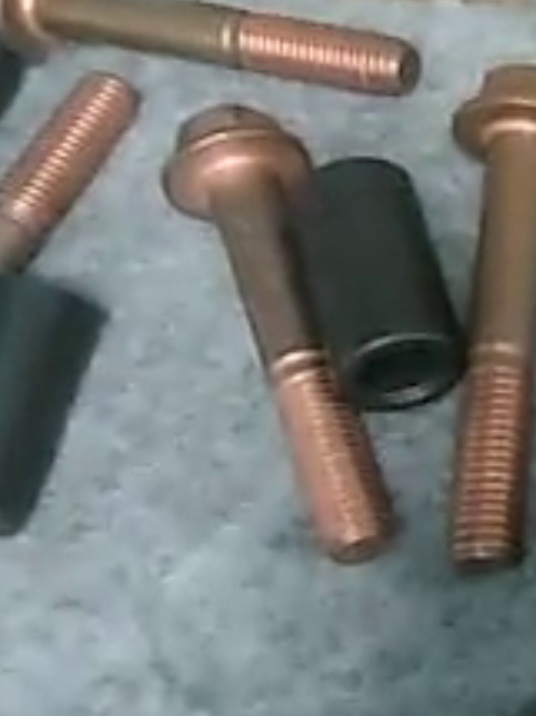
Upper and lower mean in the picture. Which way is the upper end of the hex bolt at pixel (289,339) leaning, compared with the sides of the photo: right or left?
left

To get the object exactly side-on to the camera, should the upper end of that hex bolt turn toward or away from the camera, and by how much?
turn it toward the camera by 33 deg

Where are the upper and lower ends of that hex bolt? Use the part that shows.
(208,109) and (367,560)

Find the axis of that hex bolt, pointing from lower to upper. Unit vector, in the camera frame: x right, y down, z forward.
x=-0.25, y=-0.81, z=0.53

